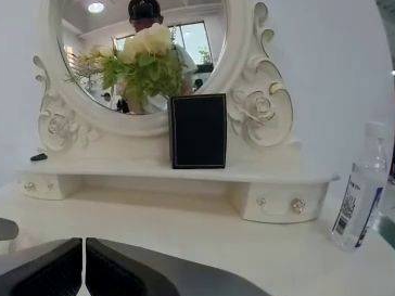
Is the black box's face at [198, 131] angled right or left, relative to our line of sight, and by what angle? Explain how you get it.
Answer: Normal (right, down, forward): x=0.20, y=0.20, z=-0.96
Result: right by 12 degrees
